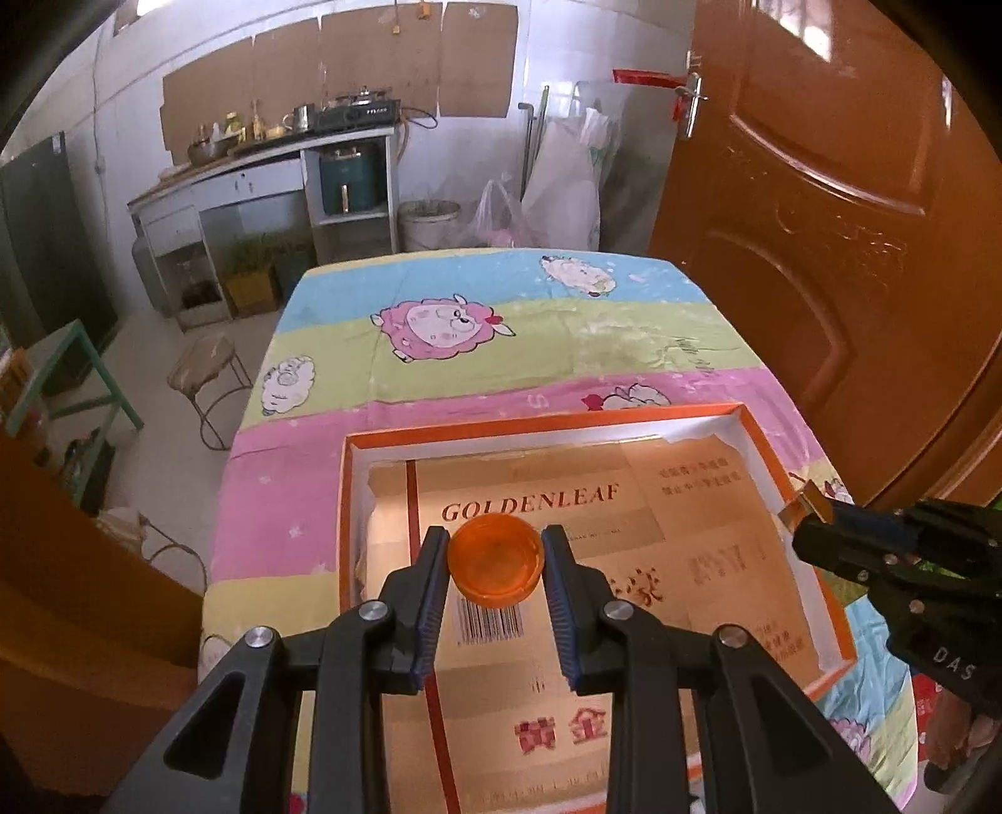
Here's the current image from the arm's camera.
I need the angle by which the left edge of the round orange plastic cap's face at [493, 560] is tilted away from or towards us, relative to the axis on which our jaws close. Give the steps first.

Normal (right, down, forward): (0.06, -0.44, -0.89)
Line between the fingertips: (1.00, 0.01, 0.02)
Result: 2° towards us

